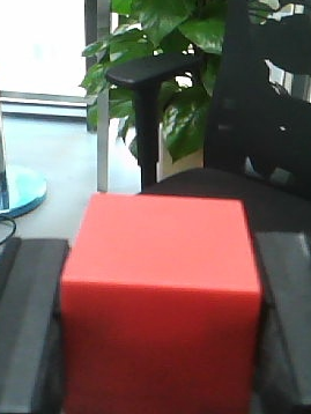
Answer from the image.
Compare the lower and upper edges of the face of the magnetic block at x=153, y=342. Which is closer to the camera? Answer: The upper edge
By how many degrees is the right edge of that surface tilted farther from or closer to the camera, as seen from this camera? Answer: Closer to the camera by 4 degrees
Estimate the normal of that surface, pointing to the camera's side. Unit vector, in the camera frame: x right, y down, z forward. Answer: [-0.04, 0.46, -0.89]
